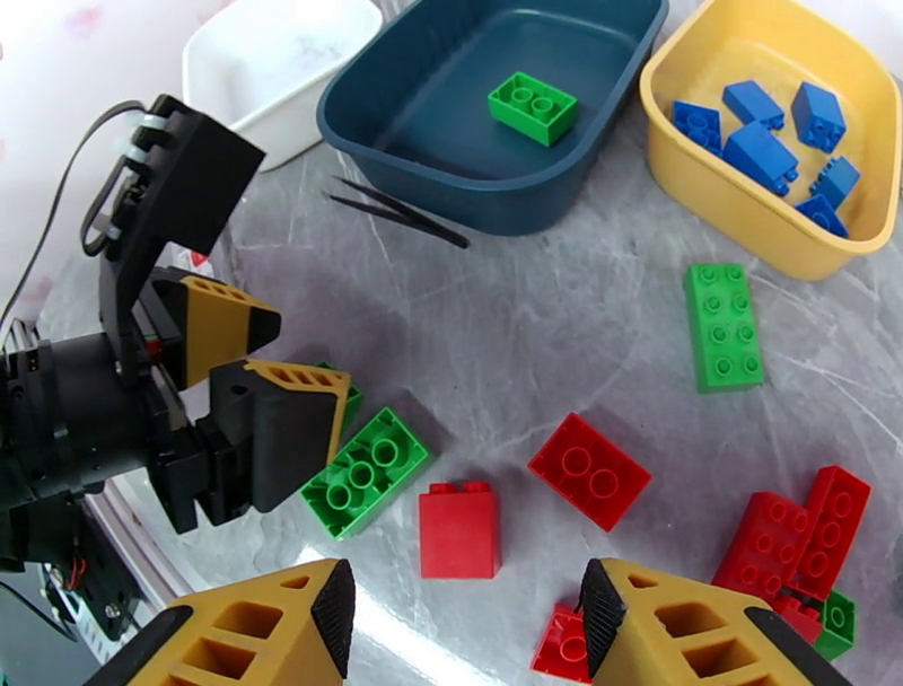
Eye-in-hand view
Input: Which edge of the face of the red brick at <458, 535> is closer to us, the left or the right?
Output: The right edge
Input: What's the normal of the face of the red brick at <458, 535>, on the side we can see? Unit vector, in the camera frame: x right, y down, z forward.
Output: [-0.21, -0.31, -0.93]
